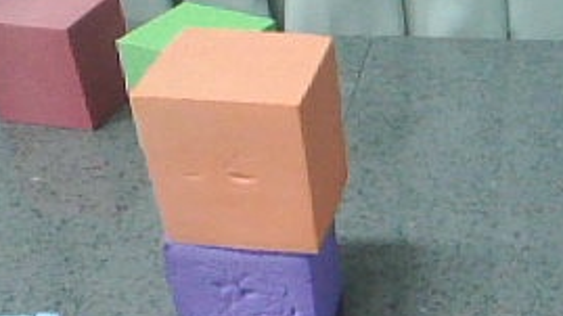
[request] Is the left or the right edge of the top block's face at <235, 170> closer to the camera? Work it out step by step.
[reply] Normal (right, down, forward): (-0.24, 0.50, -0.83)
Result: right
